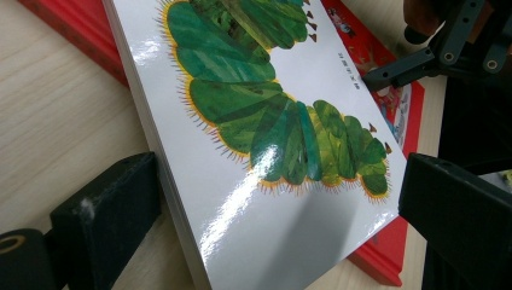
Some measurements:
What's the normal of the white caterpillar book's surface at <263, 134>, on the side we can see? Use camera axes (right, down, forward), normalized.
[0.47, -0.32, -0.82]

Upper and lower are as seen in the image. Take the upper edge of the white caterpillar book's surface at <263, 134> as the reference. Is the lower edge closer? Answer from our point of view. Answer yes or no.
yes

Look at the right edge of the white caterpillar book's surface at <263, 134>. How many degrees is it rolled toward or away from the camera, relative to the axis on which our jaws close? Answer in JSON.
{"direction": "away", "degrees": 28}

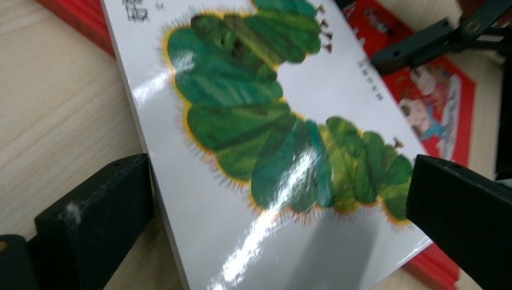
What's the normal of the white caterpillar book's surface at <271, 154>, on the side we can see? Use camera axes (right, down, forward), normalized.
[0.34, -0.38, -0.86]

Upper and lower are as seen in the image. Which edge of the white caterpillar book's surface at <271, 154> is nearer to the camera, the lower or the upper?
lower

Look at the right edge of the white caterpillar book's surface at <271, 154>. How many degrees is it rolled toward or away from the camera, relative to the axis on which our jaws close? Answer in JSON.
{"direction": "away", "degrees": 20}

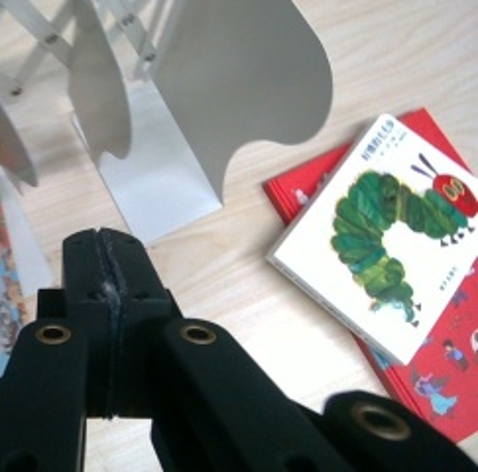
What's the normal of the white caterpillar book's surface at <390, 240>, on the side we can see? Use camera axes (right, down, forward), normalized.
[0.41, -0.25, -0.88]

